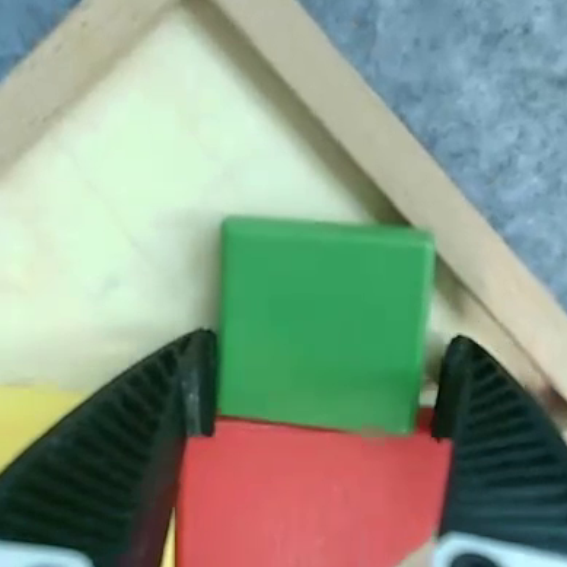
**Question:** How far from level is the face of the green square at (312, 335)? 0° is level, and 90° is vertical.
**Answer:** 7 deg

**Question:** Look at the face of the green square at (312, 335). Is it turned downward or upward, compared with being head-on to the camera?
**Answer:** down

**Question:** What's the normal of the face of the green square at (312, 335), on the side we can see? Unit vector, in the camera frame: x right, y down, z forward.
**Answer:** x=-0.05, y=0.28, z=-0.96

